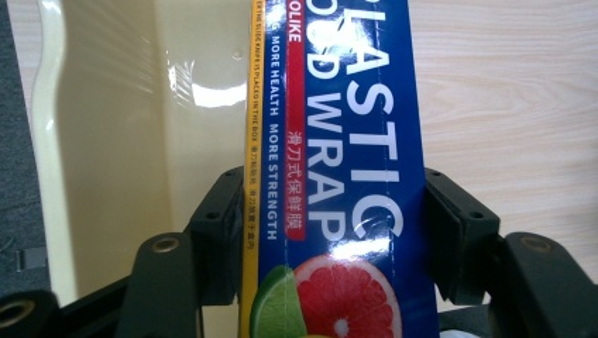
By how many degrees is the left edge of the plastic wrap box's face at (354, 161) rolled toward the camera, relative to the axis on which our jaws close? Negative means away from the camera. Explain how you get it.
Normal (right, down, forward): [0.06, -0.26, -0.96]
Line between the fingertips: [1.00, 0.00, 0.00]
Result: 3
